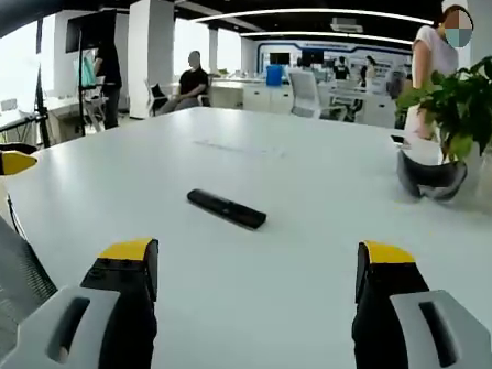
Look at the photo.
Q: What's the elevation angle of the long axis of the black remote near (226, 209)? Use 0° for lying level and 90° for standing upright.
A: 1°
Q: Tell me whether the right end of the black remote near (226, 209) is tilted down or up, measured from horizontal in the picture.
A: down
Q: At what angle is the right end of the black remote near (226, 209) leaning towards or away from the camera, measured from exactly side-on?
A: 32° towards the camera
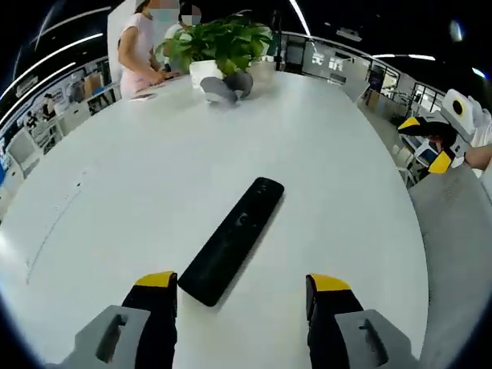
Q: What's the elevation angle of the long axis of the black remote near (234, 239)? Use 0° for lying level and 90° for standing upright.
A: 1°
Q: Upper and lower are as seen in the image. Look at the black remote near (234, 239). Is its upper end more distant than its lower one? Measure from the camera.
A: yes
